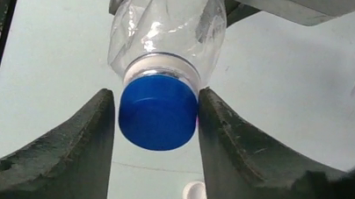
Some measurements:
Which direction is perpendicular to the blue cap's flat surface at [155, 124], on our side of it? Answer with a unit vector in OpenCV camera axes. [-0.02, 0.64, -0.77]
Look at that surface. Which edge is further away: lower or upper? lower
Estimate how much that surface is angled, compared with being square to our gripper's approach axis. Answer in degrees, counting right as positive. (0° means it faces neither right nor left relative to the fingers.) -4
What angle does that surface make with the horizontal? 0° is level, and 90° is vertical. 46 degrees
